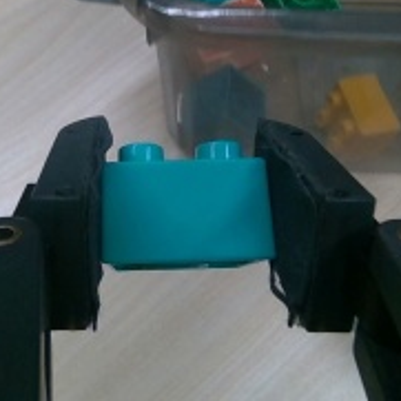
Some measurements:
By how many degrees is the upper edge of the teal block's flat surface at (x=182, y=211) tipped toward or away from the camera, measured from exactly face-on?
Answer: Away by 8°.
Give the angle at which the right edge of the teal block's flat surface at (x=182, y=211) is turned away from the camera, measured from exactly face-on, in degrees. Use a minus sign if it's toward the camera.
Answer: 6
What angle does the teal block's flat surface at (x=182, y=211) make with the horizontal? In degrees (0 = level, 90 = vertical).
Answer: 12°.
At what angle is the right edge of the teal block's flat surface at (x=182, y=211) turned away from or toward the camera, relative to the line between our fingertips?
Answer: Away by 1°.
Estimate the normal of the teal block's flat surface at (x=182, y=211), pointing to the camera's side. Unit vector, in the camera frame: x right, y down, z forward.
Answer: x=0.14, y=-0.16, z=-0.98
